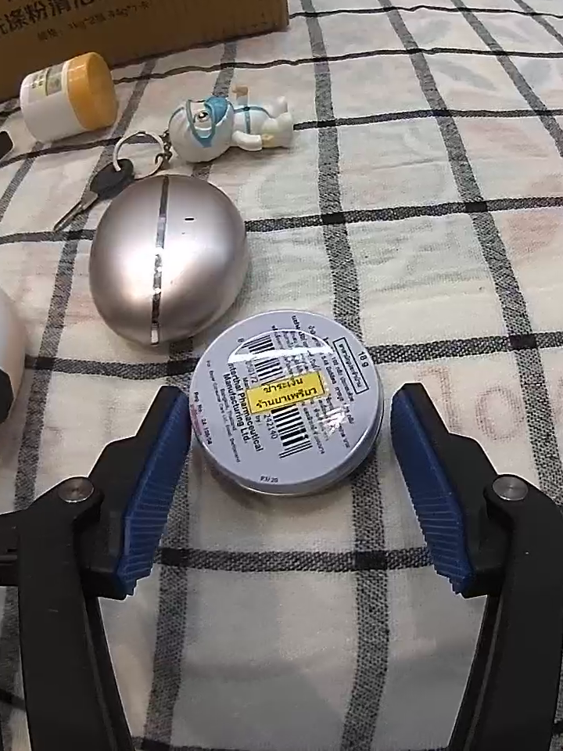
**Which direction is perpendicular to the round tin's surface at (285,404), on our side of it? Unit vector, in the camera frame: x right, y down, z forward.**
(-0.12, -0.38, -0.92)

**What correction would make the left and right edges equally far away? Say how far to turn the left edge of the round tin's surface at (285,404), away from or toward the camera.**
Turn it 7 degrees toward the camera.

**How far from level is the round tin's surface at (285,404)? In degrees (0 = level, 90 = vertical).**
1 degree.

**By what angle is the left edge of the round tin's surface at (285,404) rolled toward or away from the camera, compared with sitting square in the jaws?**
7 degrees away.

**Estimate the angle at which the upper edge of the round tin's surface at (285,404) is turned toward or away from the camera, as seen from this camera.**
19 degrees away.

